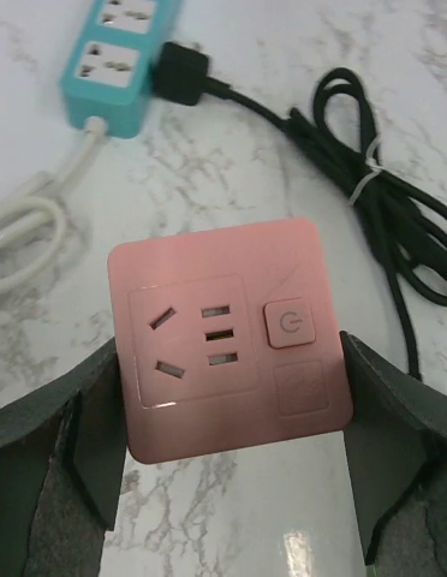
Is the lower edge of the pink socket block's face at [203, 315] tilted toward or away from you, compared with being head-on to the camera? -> Toward
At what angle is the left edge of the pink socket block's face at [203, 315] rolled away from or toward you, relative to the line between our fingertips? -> Toward by 2°
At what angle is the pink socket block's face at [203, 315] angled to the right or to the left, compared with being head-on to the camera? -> Left by 3°
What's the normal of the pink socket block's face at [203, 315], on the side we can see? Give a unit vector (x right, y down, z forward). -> [-0.01, -0.20, -0.98]
